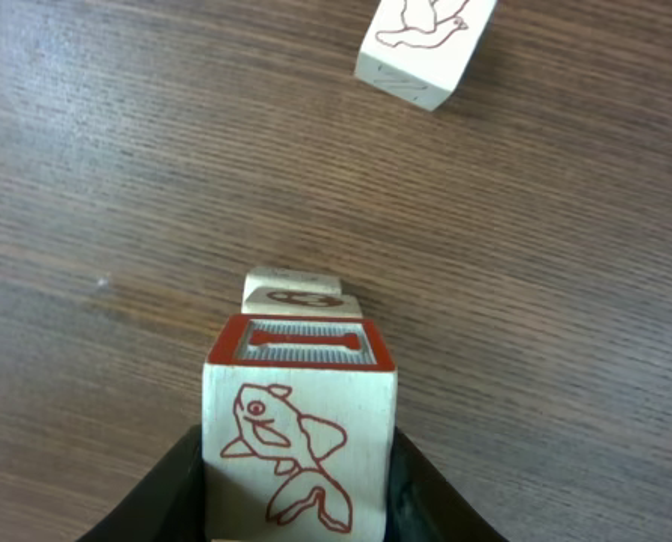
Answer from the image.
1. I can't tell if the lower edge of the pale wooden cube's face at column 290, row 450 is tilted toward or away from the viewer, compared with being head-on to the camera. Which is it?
Away from the viewer
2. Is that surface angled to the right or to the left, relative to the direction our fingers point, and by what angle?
To the right by 2 degrees
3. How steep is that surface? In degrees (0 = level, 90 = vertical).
6 degrees
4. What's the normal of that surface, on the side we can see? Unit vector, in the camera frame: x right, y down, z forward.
(0.10, 0.07, -0.99)
